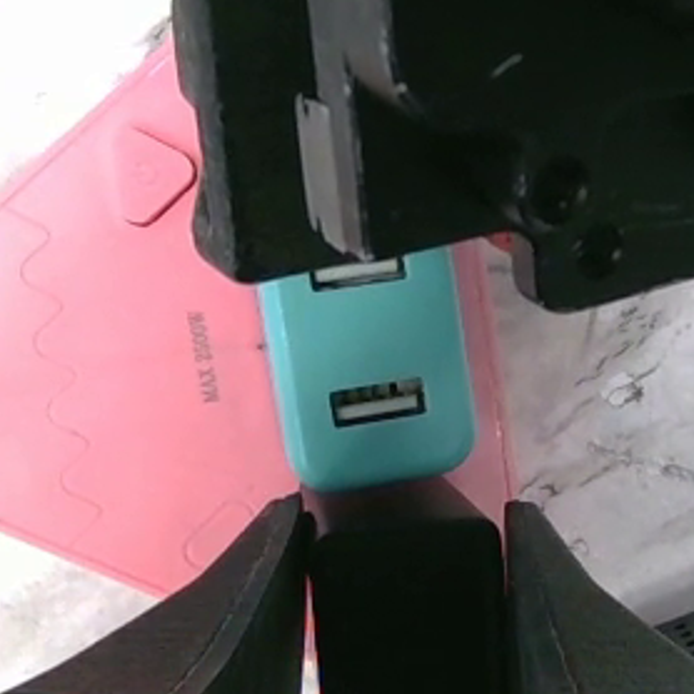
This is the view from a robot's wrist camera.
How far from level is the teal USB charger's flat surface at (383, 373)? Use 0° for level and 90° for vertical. 10°
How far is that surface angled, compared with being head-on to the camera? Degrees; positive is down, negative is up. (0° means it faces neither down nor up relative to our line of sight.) 2
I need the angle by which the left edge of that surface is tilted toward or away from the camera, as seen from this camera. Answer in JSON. {"direction": "toward", "degrees": 6}
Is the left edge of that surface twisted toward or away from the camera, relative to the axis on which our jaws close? Toward
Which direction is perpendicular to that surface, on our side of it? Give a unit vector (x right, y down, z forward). x=0.06, y=0.00, z=-1.00
